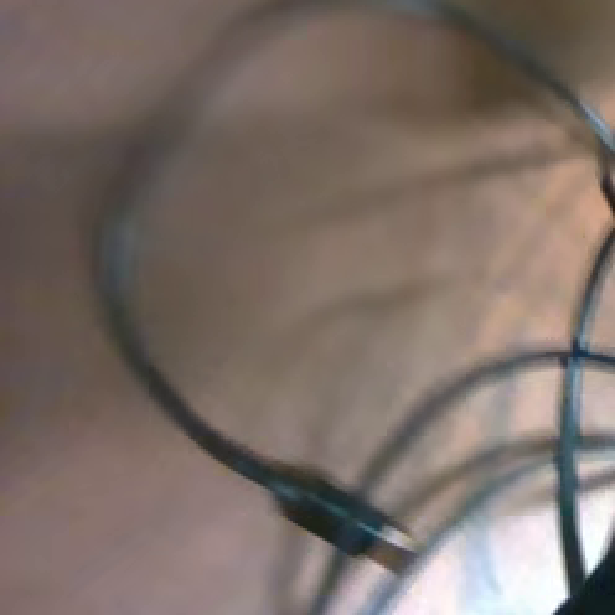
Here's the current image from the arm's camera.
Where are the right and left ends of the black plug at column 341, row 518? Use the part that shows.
column 411, row 559 and column 269, row 475
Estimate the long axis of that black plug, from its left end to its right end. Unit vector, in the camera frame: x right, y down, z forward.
(0.79, 0.60, -0.13)
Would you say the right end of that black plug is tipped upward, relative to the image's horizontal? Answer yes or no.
No
